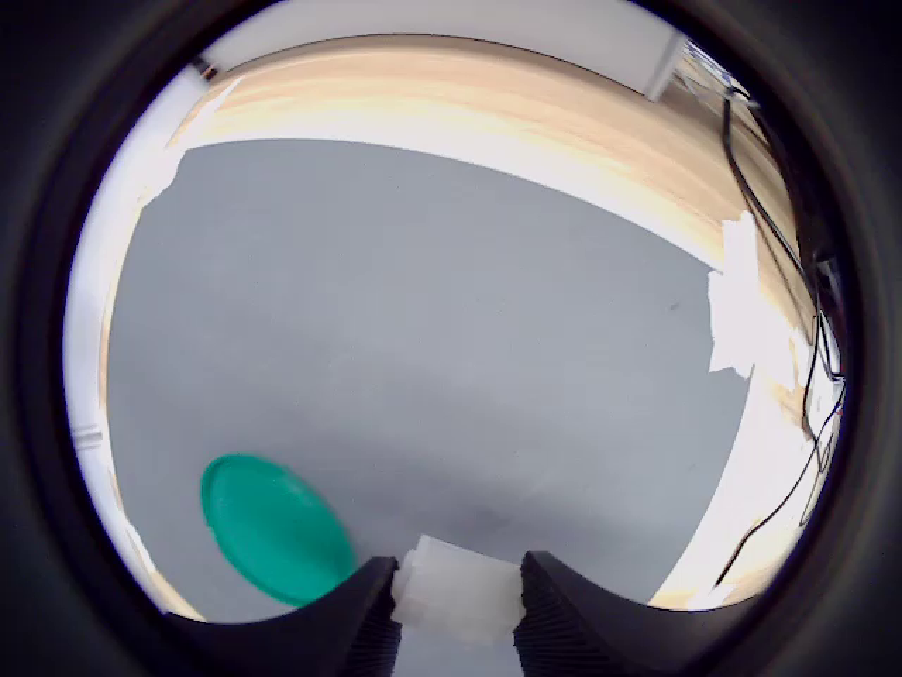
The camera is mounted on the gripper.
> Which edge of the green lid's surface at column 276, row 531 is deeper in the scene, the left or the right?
the left edge
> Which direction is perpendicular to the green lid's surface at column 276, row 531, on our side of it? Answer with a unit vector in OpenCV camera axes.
x=-0.08, y=-0.04, z=-1.00
